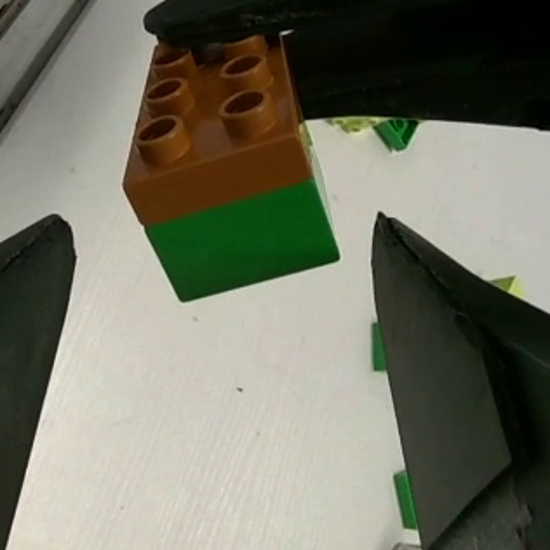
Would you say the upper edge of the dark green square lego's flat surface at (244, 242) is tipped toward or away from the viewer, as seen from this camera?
toward the viewer
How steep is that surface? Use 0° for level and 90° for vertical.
60°
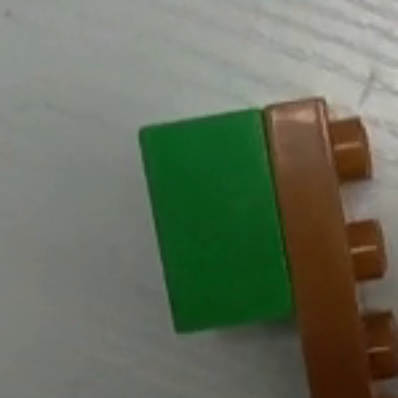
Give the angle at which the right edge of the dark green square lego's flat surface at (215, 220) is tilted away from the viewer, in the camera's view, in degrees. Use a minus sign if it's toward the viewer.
-11
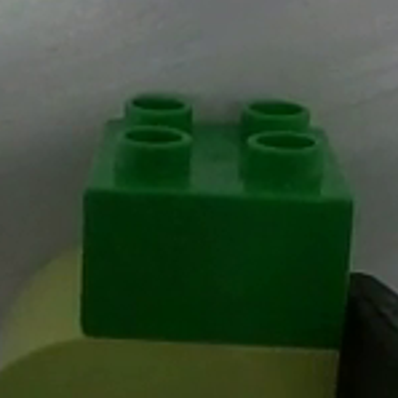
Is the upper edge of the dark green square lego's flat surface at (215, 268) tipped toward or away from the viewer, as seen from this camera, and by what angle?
23° toward the viewer
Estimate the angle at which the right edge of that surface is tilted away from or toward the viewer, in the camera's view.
1° away from the viewer
